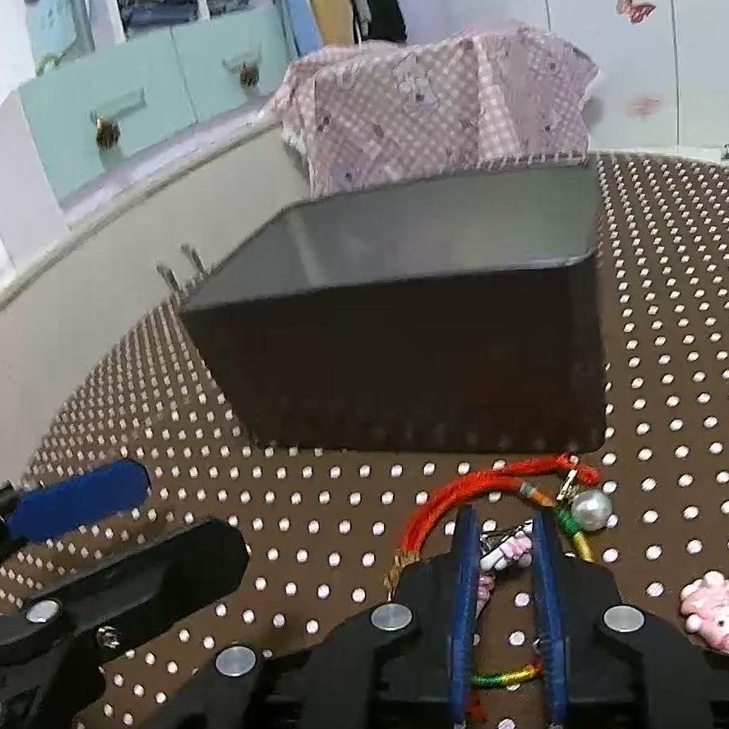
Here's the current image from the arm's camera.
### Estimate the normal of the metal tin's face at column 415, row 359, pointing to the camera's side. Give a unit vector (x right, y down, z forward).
(-0.34, 0.62, -0.71)

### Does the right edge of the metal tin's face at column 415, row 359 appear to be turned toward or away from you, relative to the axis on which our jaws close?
Toward.

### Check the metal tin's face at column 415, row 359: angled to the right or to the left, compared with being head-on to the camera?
Left.

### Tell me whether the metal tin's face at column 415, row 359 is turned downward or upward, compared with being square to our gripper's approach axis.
Down.

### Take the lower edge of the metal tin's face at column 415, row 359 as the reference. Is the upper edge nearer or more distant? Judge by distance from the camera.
Nearer.

